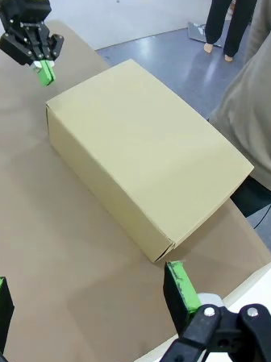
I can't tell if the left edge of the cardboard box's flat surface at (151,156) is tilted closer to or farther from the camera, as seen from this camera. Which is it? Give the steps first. Normal (right, down, forward): [0.16, -0.48, -0.86]
Result: closer to the camera
